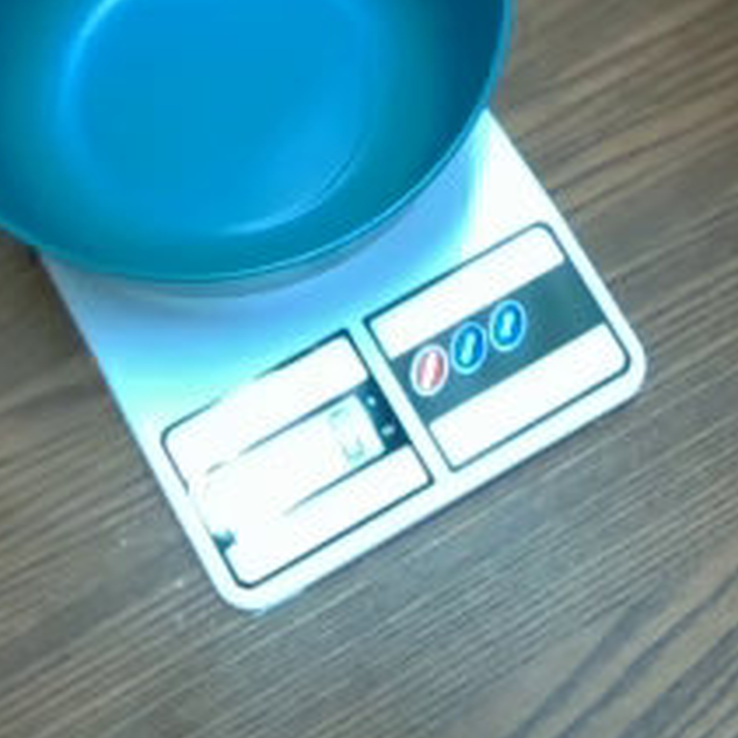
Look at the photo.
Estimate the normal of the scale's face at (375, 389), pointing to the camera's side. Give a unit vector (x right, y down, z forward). [0.03, -0.18, -0.98]
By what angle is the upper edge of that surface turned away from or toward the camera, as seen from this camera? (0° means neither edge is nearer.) 9 degrees away
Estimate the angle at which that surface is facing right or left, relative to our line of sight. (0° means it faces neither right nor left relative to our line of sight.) 2 degrees right
